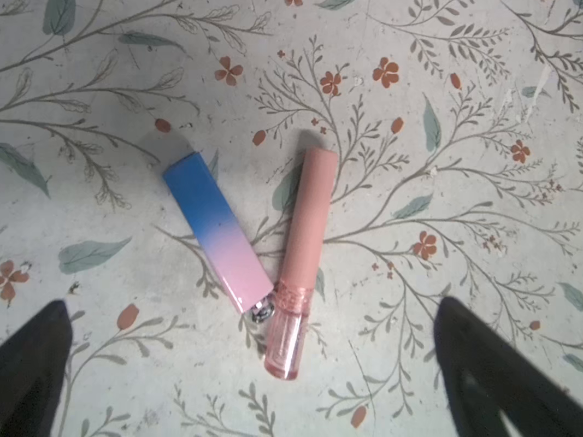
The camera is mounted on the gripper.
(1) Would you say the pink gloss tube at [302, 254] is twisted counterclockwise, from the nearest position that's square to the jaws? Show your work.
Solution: Ends: upper [323, 149]; lower [278, 378]
Axis, lower to upper (right, down, forward): [0.22, -0.96, -0.14]
Fingers: [-0.09, -0.67, 0.73]
Result: no
